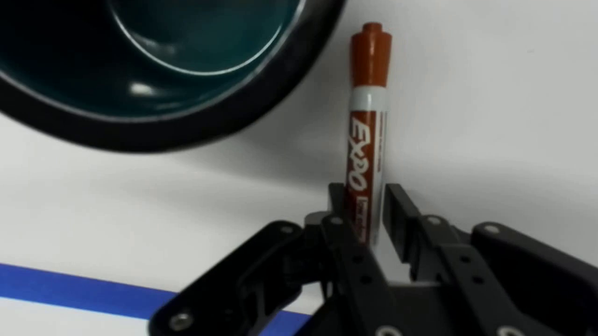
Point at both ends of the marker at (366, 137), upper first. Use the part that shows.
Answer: (373, 22) and (359, 245)
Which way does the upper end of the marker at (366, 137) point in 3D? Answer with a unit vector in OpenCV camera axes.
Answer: x=0.04, y=-0.99, z=-0.12
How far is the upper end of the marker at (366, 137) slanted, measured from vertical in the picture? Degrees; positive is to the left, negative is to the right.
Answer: -3
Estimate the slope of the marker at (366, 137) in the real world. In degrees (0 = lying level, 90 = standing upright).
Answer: 12 degrees
